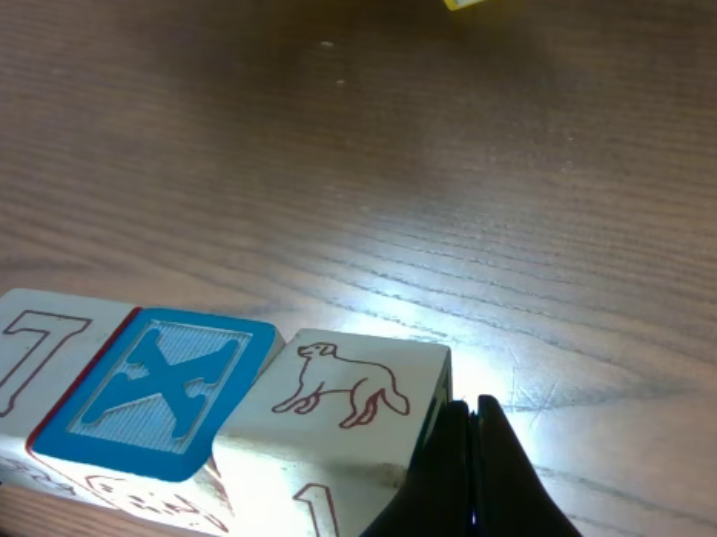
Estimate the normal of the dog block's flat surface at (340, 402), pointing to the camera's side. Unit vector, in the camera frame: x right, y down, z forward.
(-0.08, -0.86, -0.51)
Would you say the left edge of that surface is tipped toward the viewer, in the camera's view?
no
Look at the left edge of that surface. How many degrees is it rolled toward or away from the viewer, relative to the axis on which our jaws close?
toward by 1 deg
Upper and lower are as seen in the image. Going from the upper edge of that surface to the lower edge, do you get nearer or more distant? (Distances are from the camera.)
nearer
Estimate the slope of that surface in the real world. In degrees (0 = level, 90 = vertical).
72 deg
